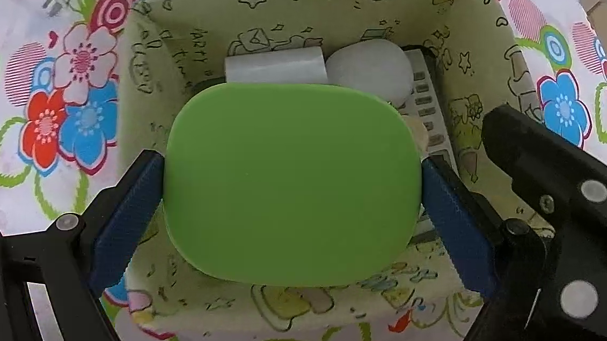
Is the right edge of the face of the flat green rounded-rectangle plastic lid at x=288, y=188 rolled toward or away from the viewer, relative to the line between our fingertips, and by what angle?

1° toward.

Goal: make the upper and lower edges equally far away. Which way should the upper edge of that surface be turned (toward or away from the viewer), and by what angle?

Turn it 5° away from the viewer.

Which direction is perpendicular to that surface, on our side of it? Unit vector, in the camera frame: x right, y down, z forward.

[0.03, 0.03, -1.00]

